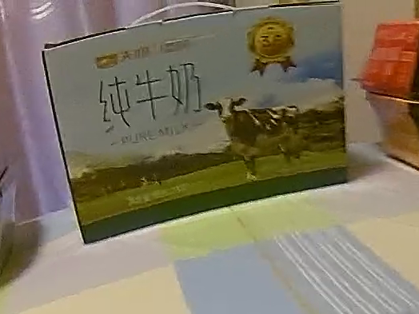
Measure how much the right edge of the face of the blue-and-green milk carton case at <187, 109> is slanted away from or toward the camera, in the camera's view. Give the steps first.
Normal (right, down, forward): x=0.23, y=0.17, z=-0.96
Result: away from the camera by 11 degrees
